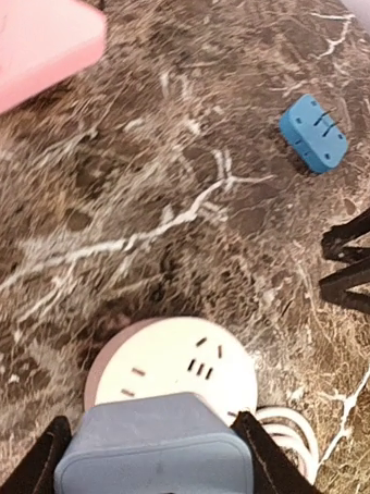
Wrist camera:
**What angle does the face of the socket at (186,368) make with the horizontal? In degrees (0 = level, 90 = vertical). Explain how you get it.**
Normal (right, down, forward): x=0.42, y=-0.18, z=-0.89
Up: x=0.42, y=-0.19, z=-0.89
Result: 0 deg

